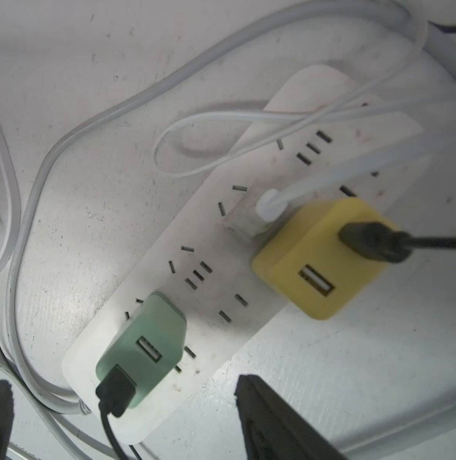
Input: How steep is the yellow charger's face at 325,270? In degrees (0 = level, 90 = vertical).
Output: 10°
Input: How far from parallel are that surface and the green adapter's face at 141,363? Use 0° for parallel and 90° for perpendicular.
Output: 11°
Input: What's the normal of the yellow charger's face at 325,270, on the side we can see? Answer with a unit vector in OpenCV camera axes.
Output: (0.05, -0.06, -1.00)
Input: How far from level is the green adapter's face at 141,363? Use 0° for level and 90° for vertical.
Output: 6°
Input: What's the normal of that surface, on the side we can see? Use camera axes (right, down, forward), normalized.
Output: (0.24, -0.04, -0.97)
